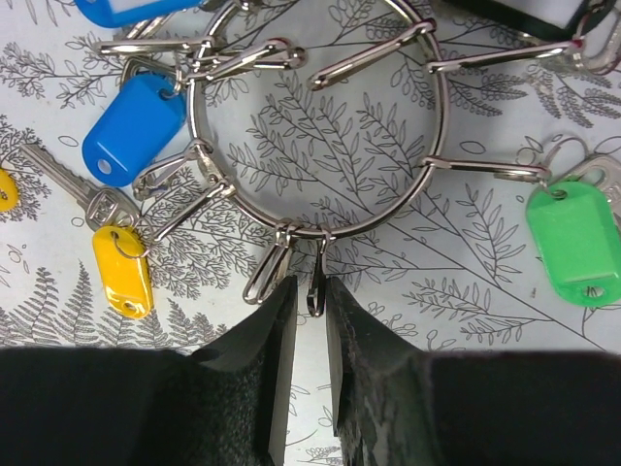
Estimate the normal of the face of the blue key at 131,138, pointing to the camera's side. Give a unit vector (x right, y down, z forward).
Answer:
x=-0.17, y=0.44, z=-0.88
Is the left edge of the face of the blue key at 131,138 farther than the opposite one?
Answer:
yes
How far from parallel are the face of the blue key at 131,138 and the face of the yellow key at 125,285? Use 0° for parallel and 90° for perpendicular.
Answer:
5 degrees
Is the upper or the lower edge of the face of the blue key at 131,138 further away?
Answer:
the lower edge
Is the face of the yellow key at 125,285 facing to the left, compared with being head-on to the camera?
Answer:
yes
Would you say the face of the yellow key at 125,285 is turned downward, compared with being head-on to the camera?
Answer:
yes
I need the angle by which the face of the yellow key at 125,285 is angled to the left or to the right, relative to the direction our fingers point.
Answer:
to the left by 9 degrees
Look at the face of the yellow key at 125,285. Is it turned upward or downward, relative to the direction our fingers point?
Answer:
upward
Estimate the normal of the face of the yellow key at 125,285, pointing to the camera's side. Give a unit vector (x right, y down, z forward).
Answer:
x=-0.17, y=0.51, z=-0.84
